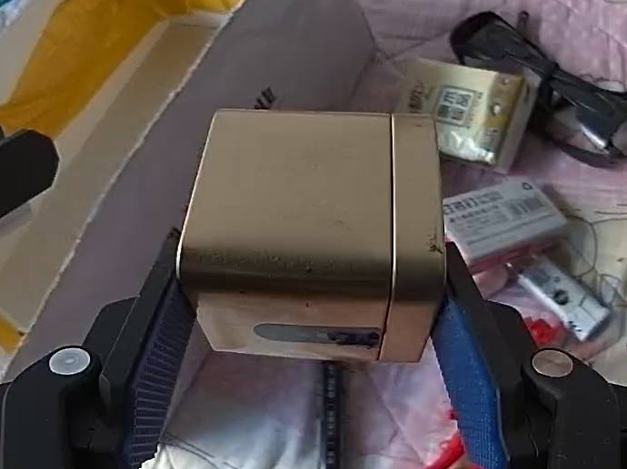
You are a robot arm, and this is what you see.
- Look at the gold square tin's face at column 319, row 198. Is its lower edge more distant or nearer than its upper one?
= nearer
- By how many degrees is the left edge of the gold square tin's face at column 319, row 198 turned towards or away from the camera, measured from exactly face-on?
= 1 deg away from the camera
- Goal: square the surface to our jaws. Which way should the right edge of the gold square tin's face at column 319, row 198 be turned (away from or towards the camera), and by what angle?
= turn it 2 deg away from the camera
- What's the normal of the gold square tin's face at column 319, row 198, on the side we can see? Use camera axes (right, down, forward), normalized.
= [-0.03, -0.51, -0.86]
